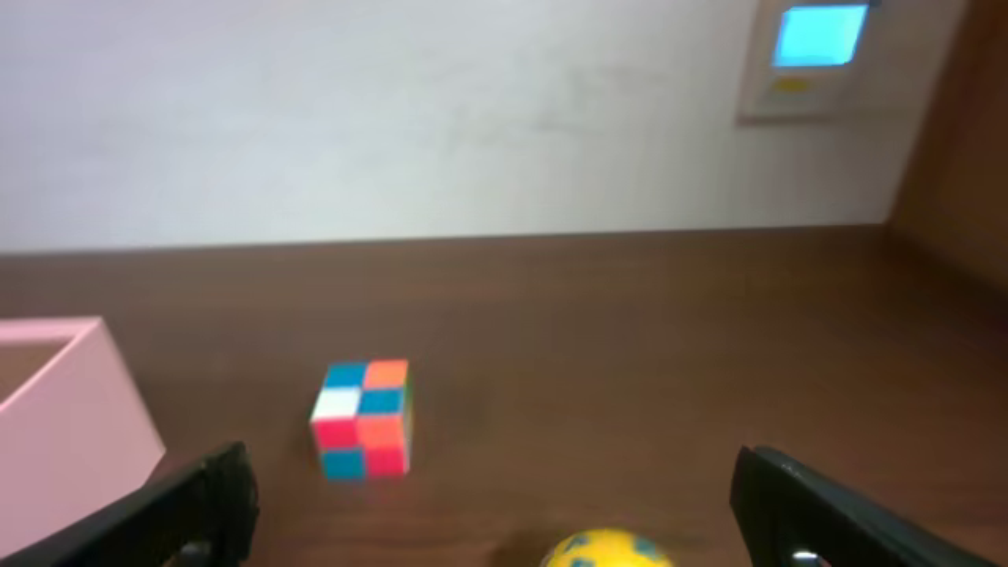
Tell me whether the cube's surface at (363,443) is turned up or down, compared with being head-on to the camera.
Down
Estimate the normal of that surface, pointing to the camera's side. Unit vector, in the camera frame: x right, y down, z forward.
(0.08, 0.51, -0.86)
